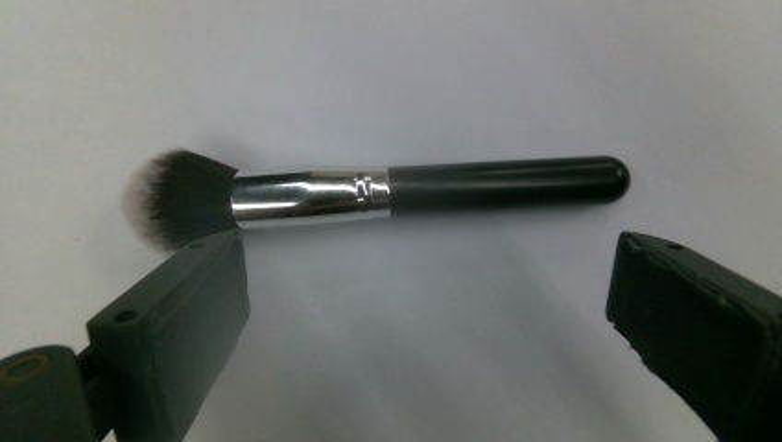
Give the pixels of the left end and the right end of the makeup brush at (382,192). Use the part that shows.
(133,206) and (628,179)
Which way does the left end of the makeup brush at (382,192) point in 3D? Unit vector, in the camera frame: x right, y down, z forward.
x=-1.00, y=0.05, z=0.00
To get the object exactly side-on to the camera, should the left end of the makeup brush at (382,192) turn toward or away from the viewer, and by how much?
turn it toward the viewer by 1 degree
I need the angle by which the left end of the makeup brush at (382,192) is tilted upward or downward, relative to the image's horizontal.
downward by 3 degrees
